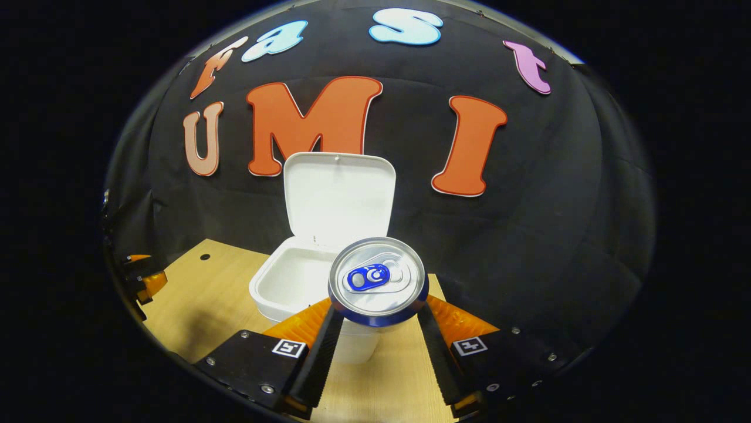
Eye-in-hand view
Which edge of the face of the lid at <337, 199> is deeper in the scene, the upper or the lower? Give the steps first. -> Normal (right, down, forward): x=-0.06, y=0.43, z=-0.90
Result: Lower.
